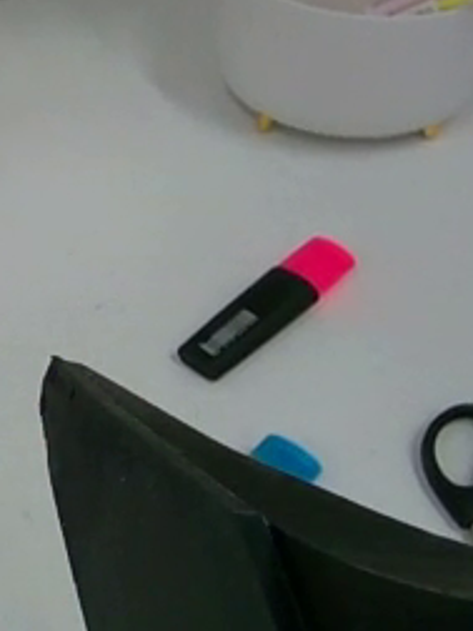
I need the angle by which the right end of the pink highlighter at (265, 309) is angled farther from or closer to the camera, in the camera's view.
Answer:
37° farther
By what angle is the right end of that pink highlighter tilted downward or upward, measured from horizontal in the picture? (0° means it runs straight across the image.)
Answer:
40° up
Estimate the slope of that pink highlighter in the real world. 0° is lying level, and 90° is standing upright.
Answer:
3°
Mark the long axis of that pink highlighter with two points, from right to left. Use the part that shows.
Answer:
(342, 245) and (192, 371)
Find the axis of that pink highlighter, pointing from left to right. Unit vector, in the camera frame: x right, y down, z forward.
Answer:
[0.61, -0.55, 0.57]
